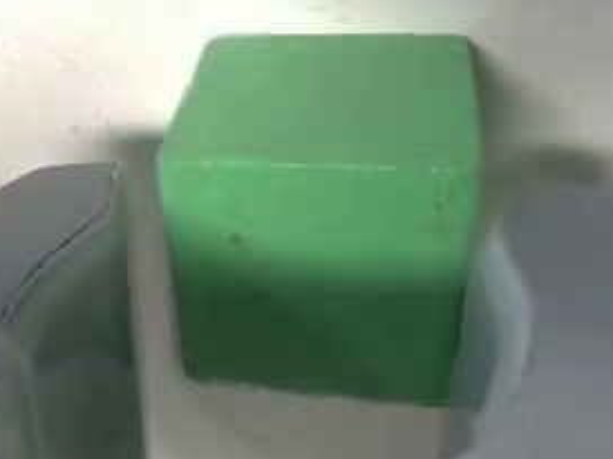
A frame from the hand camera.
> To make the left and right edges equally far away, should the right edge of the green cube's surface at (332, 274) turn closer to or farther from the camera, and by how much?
turn it farther from the camera by 9°
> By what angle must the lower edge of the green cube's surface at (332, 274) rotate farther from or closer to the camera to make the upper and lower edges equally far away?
turn it closer to the camera by 27°
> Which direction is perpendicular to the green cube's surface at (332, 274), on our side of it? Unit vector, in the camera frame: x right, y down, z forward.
[-0.16, 0.41, -0.90]
